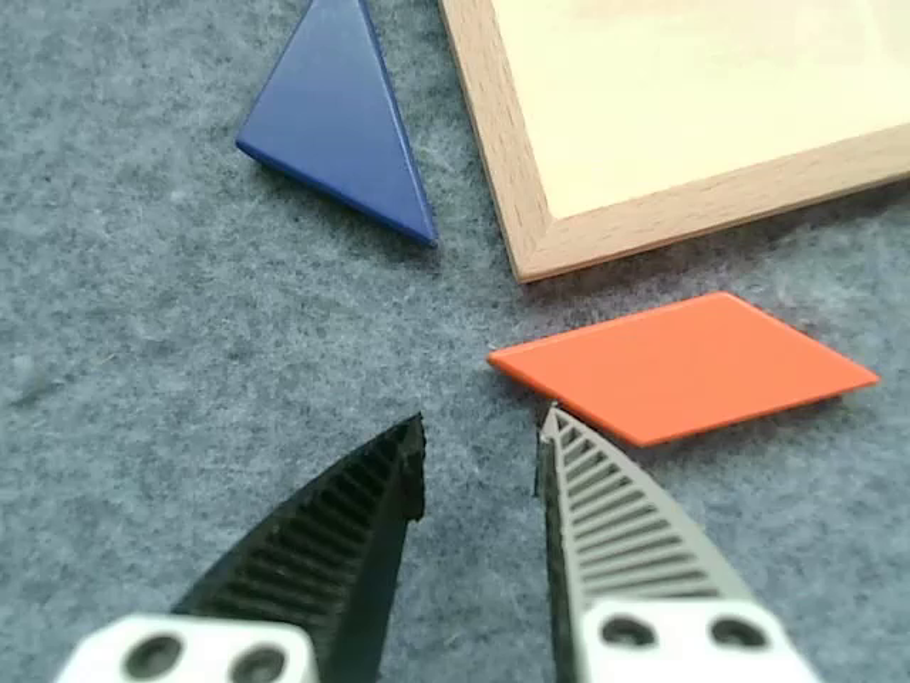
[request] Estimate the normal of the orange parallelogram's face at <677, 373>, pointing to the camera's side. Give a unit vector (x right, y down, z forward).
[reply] [-0.03, -0.12, -0.99]
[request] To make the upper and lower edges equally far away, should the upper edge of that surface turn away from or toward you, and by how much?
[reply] turn it 4 degrees toward me
